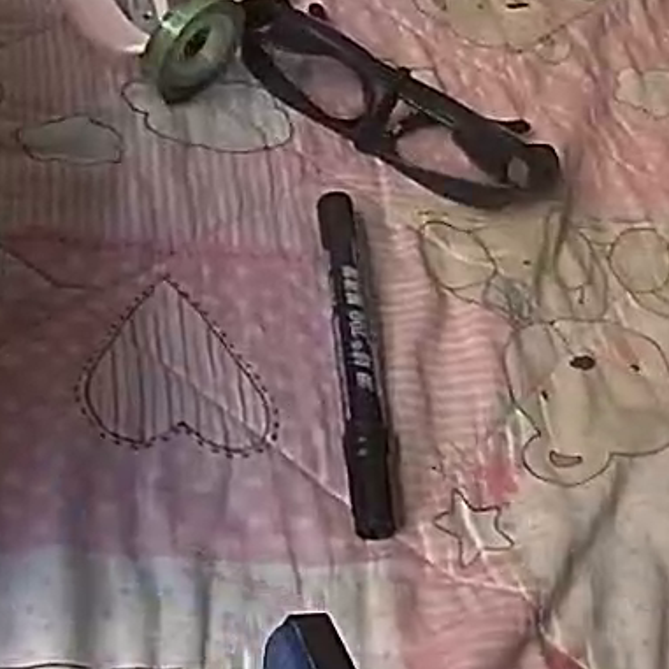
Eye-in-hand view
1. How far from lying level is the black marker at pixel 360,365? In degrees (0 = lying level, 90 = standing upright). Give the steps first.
Ends: lower 378,540; upper 336,191
Axis, upper to lower (right, down, forward): (0.09, 0.82, -0.57)
Up: (0.33, -0.58, -0.74)
Result: 1 deg
